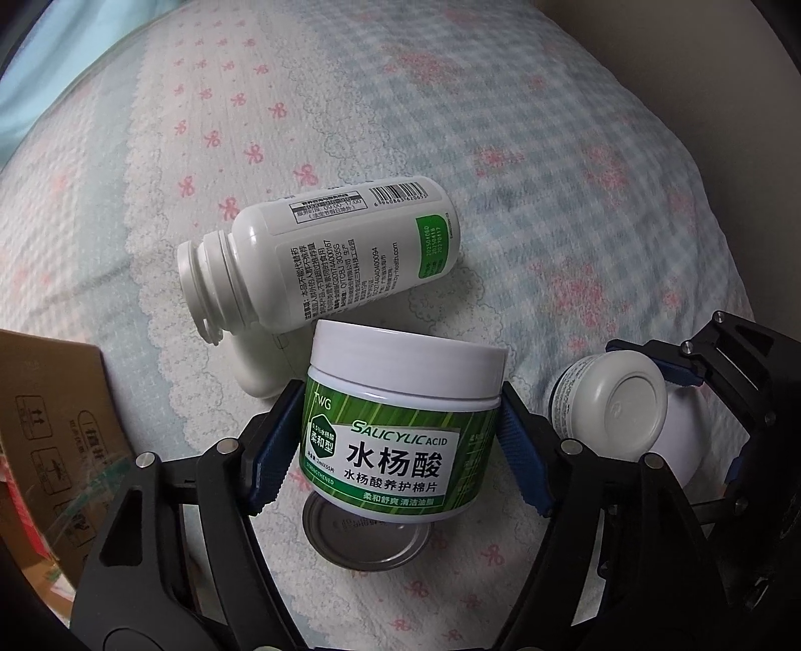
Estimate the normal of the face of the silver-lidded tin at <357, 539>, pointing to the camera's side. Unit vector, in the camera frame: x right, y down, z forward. x=0.14, y=-0.14, z=-0.98
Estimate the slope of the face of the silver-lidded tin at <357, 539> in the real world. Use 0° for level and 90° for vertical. 4 degrees.
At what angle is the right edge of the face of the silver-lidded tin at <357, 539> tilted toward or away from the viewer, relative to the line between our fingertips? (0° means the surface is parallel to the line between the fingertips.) 7 degrees away from the viewer.
